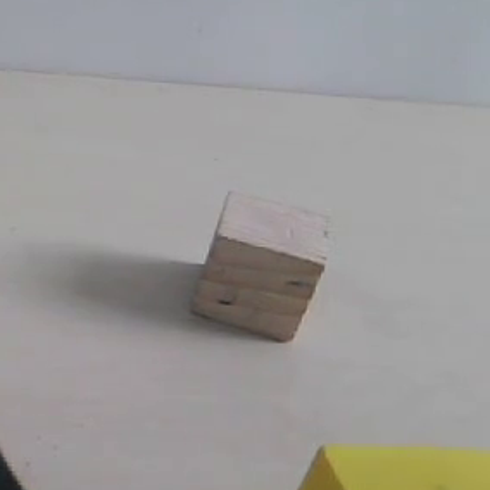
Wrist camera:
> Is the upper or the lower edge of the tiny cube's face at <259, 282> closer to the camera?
upper
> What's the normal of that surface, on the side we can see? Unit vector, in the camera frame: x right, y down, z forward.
x=-0.08, y=0.49, z=-0.87
